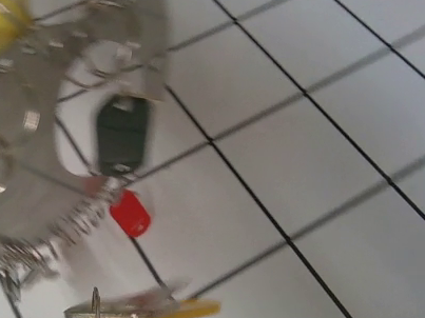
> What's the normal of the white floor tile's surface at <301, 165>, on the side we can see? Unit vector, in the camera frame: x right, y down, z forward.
x=0.21, y=-0.50, z=-0.84
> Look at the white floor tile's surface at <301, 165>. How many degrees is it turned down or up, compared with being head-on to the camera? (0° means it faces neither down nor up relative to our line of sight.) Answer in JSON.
{"direction": "up", "degrees": 31}
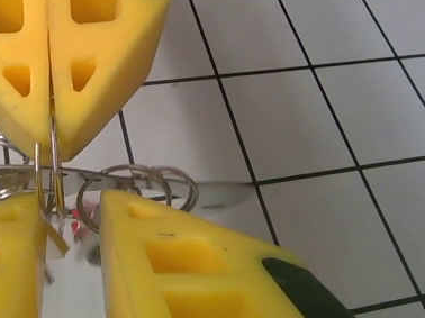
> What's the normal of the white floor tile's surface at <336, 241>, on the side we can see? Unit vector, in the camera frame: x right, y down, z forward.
x=0.39, y=-0.29, z=-0.87
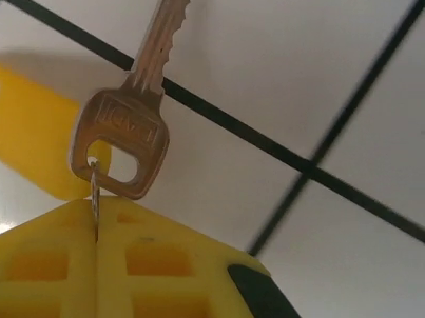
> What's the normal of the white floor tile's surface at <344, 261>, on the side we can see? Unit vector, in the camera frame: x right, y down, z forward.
x=0.26, y=0.32, z=-0.91
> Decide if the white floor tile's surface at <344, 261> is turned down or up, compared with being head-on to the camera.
down
